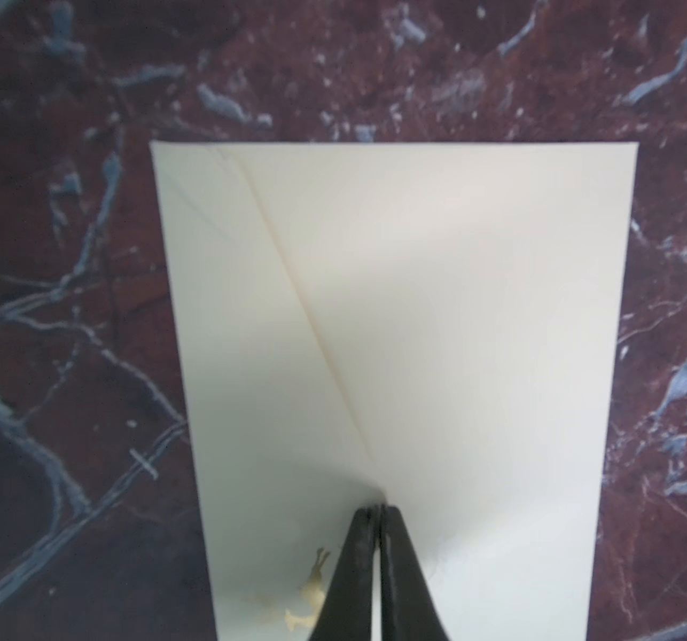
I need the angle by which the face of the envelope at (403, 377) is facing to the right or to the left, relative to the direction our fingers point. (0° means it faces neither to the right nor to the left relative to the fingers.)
7° right

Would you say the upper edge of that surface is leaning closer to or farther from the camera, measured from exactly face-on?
closer

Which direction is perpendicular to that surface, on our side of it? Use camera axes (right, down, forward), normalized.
[0.03, 0.20, -0.98]

